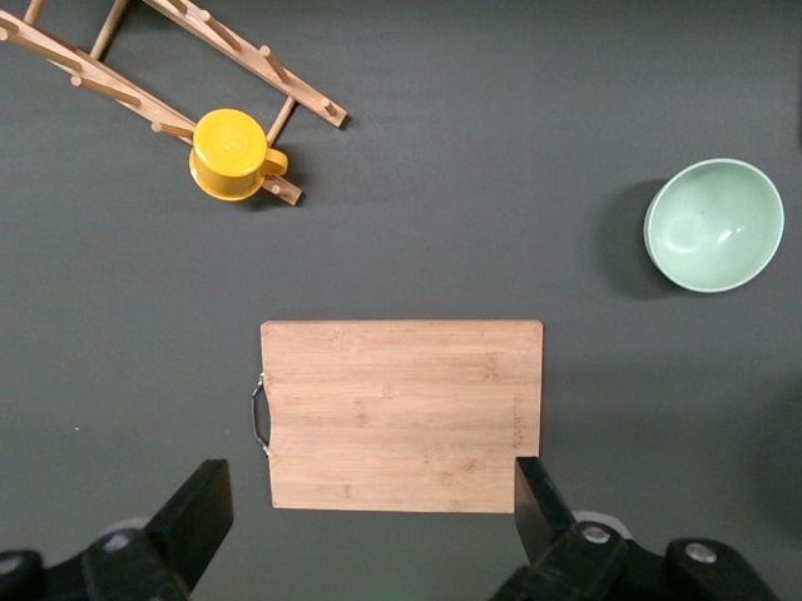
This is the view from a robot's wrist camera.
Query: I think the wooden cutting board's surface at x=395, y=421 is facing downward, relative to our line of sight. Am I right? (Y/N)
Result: Y
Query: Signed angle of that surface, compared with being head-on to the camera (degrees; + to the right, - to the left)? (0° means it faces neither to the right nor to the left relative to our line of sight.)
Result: -6
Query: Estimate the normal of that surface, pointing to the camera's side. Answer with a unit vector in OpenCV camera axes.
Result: [-0.08, 0.15, -0.99]
